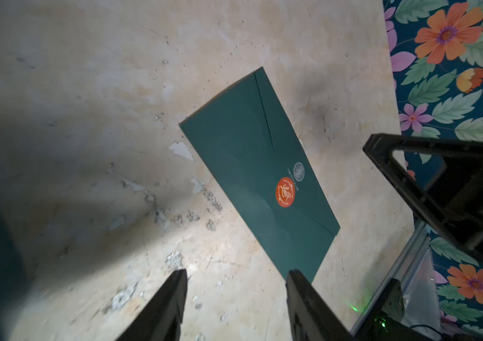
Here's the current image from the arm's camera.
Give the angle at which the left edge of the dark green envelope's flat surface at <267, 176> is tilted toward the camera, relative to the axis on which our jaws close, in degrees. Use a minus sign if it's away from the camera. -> 33
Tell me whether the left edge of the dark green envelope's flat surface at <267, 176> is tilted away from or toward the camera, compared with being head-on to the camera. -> Toward the camera.
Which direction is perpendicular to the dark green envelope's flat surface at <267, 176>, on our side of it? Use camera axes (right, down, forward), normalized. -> x=0.54, y=-0.05, z=-0.84
